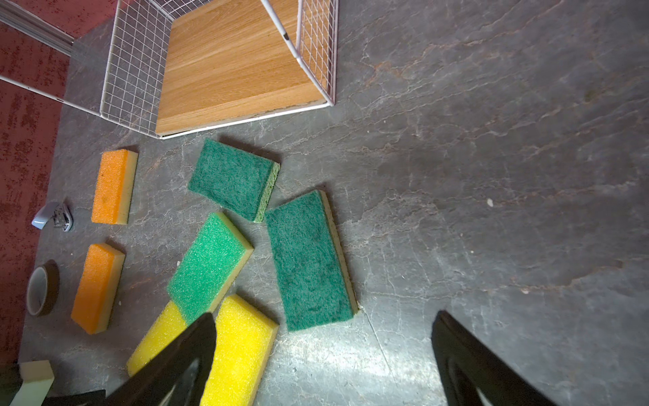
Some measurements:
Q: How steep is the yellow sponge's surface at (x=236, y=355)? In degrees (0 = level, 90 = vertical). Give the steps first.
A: Normal (right, down, forward): x=-0.36, y=-0.13, z=-0.92
Up: x=-0.38, y=-0.12, z=-0.92
Result: 1°.
